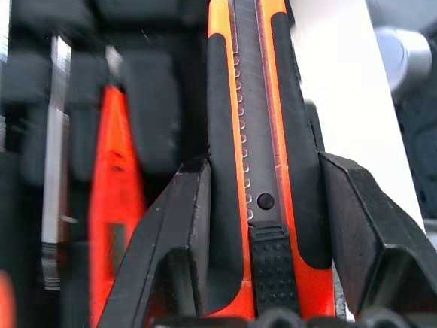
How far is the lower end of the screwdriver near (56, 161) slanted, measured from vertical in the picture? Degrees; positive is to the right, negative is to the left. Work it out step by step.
Ends: lower (50, 290); upper (62, 37)
Result: -3
